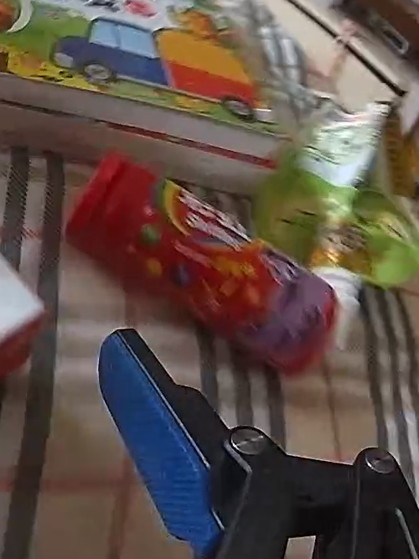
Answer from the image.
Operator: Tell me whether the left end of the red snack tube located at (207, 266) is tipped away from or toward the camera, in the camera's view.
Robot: toward the camera
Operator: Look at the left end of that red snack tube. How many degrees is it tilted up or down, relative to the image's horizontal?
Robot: up by 33°
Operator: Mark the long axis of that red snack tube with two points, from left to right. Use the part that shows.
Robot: (84, 189) and (325, 346)
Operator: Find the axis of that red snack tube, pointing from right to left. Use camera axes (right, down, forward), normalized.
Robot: x=-0.84, y=-0.52, z=-0.17
